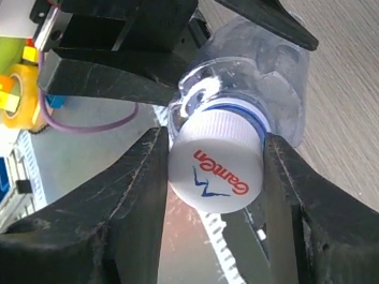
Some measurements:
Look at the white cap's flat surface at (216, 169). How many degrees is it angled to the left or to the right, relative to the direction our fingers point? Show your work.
Normal (right, down, forward): (-0.11, 0.63, -0.77)
Fingers: (0.05, -0.84, 0.54)
Result: 3° left
